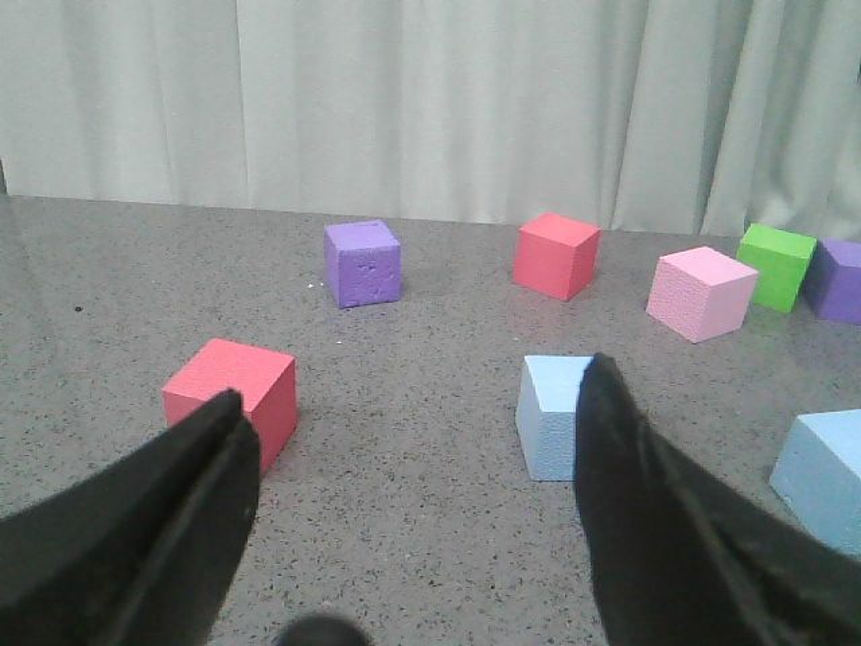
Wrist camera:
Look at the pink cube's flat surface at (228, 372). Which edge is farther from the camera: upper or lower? the upper edge
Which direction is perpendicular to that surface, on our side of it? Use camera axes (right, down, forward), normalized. [0.07, -0.84, -0.54]
